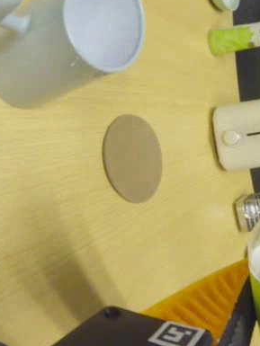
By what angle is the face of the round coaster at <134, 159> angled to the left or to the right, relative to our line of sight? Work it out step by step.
Normal (right, down, forward): (0.76, -0.11, -0.64)
Result: 52 degrees to the right
